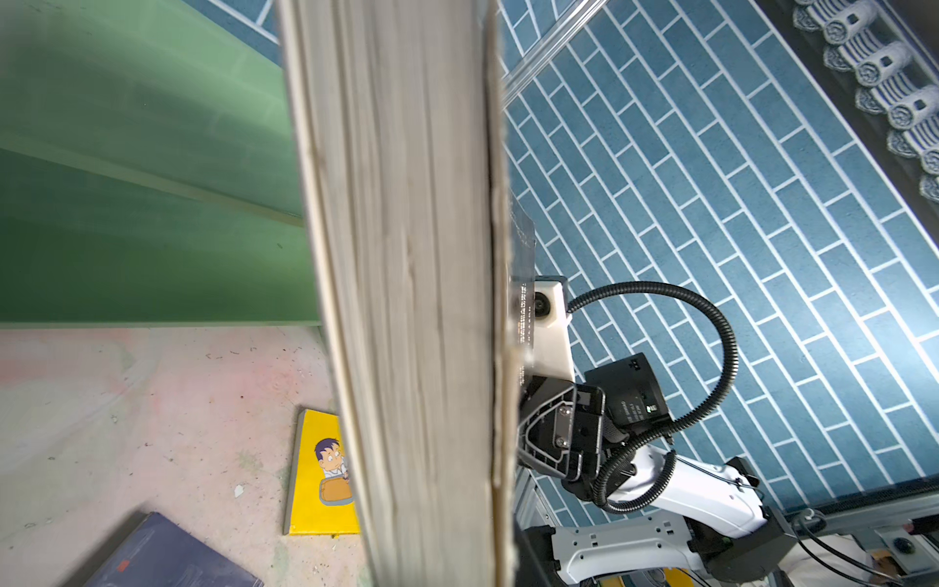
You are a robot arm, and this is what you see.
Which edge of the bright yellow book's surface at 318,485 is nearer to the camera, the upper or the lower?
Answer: the lower edge
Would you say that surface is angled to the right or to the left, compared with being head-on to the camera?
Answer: to the right
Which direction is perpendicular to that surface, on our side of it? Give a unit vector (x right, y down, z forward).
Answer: (0.78, -0.50, -0.37)
